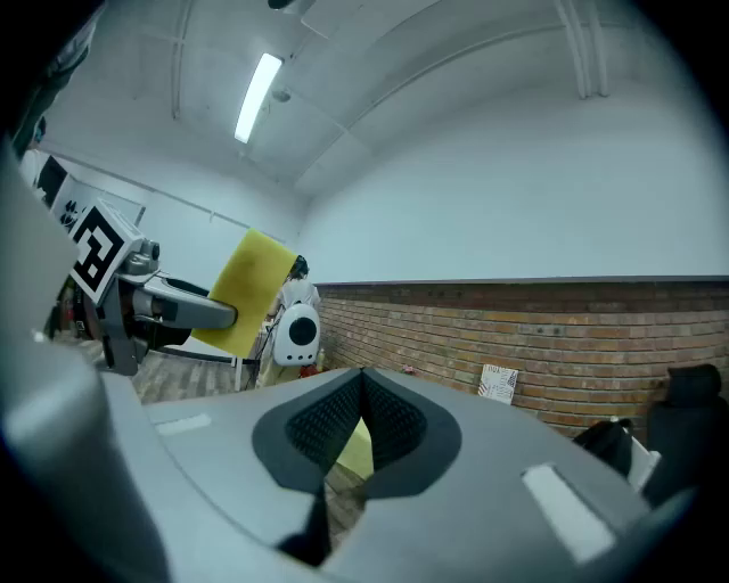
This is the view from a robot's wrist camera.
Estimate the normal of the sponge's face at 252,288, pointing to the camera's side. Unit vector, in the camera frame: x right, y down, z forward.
[0.59, 0.02, -0.81]
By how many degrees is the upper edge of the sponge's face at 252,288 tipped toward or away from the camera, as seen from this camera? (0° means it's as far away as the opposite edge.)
0°
